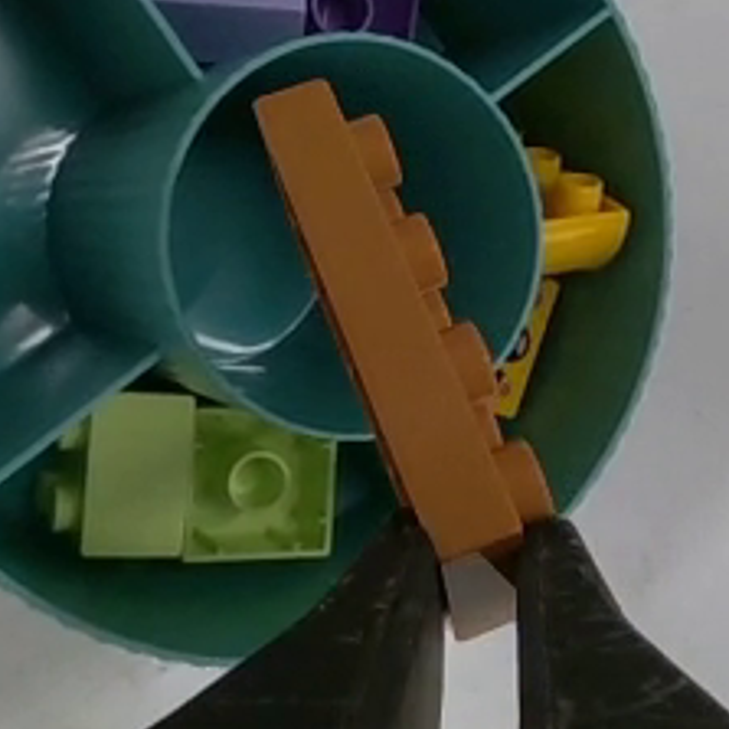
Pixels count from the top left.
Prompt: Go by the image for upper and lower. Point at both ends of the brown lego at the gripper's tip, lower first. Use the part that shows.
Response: (498, 553) and (299, 84)

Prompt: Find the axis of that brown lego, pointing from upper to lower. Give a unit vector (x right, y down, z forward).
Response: [0.35, 0.85, -0.39]

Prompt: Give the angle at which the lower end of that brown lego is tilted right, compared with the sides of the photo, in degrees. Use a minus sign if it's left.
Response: 23

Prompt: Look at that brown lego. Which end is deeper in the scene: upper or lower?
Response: the upper end

